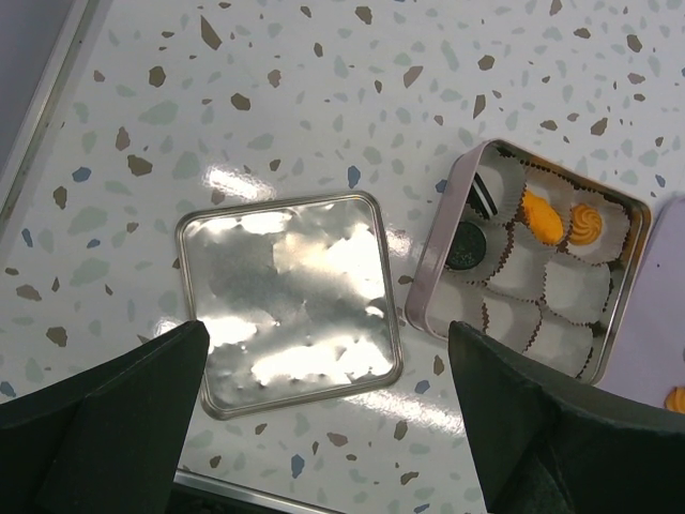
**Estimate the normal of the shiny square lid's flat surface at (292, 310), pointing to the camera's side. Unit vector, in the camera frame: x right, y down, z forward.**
(0.13, -0.02, -0.99)

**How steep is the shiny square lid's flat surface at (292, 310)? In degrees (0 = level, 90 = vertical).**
0°

